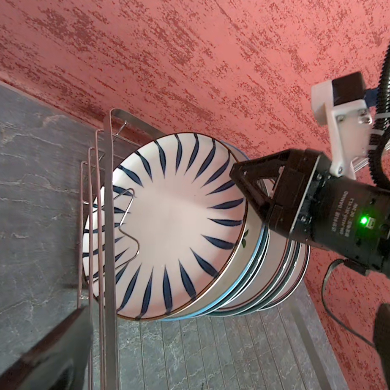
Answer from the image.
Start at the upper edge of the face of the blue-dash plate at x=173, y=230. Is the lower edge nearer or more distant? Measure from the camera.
Nearer
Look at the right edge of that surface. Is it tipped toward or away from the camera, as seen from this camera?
Toward
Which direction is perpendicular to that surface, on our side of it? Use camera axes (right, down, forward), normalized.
[-0.43, -0.44, -0.79]
